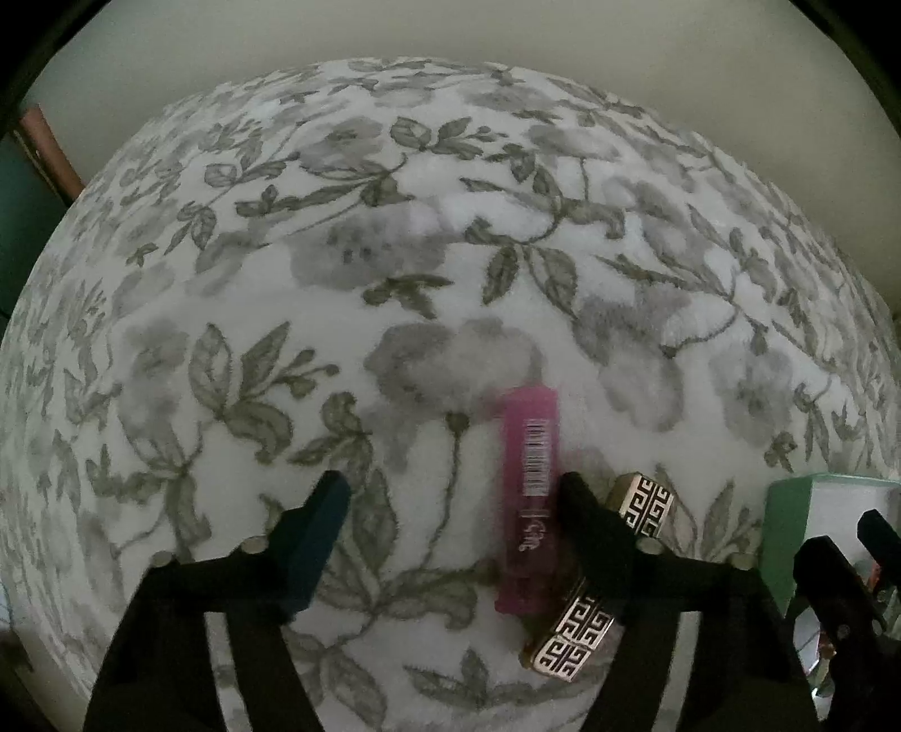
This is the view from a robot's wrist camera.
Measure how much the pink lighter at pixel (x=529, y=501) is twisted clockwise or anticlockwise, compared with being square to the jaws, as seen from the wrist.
clockwise by 2°
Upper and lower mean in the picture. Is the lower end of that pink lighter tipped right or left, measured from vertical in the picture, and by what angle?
0°
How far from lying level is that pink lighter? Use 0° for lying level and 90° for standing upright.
2°
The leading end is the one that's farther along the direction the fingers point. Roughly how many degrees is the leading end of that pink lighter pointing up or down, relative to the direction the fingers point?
up by 55°
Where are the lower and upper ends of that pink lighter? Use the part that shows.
(x=525, y=615) and (x=527, y=385)
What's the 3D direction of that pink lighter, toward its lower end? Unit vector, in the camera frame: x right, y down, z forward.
x=-0.03, y=0.92, z=-0.38
